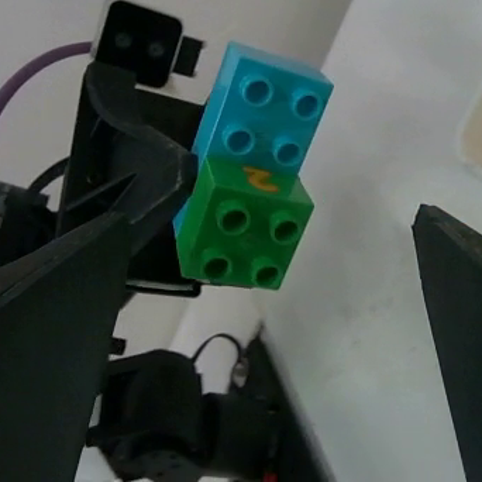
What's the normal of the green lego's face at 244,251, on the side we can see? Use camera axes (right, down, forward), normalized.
x=0.06, y=0.51, z=-0.86

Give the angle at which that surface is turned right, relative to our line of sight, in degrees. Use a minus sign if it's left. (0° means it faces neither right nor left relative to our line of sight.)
4

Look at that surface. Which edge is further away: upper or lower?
lower

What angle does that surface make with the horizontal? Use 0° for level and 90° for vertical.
83 degrees

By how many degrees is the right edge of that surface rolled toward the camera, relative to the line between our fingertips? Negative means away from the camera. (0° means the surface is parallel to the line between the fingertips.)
-8

